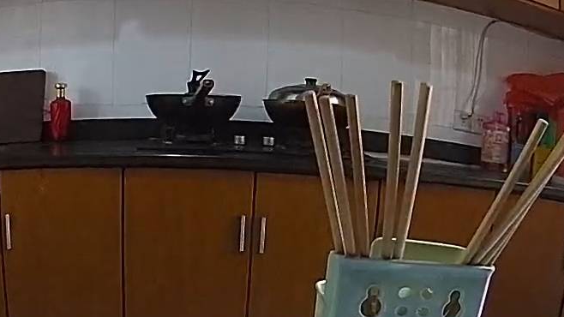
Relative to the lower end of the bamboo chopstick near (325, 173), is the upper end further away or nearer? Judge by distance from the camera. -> nearer
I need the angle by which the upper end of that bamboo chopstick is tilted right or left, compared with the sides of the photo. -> 11 deg left
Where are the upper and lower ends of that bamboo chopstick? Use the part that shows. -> (308, 94) and (340, 253)
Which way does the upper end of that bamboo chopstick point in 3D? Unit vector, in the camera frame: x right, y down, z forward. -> (-0.21, -0.85, -0.48)
